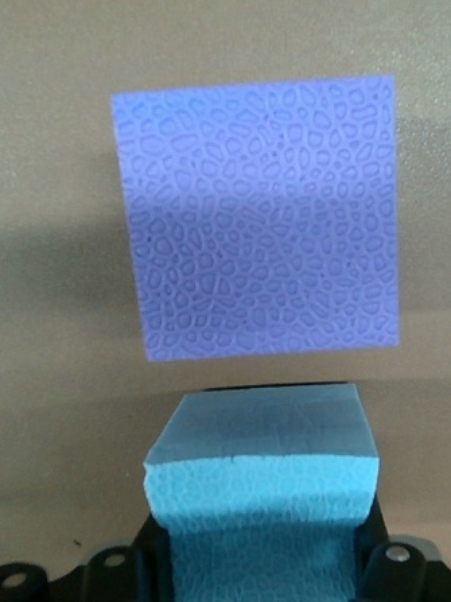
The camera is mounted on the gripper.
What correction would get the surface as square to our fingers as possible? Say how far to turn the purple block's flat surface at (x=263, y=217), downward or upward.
turn it upward by 8°
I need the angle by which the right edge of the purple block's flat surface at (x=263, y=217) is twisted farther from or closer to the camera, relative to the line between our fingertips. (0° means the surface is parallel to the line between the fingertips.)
closer to the camera by 1°
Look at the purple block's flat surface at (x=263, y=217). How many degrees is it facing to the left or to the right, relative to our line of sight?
to the left by 5°
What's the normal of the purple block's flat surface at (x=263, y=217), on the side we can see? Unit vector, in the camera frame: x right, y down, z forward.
[-0.16, 0.20, -0.97]
